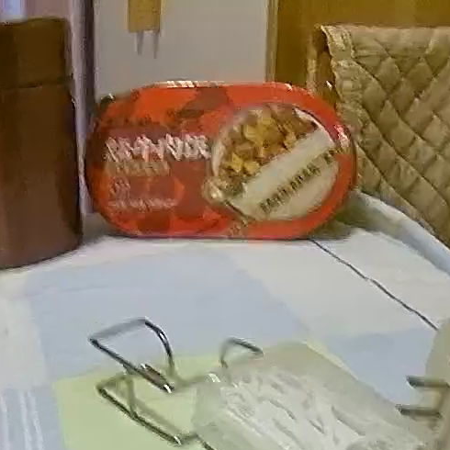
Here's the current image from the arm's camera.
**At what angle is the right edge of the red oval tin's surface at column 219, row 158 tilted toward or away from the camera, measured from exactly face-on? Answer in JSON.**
{"direction": "toward", "degrees": 6}

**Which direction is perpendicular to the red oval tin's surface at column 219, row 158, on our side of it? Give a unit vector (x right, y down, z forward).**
x=-0.09, y=-0.01, z=-1.00

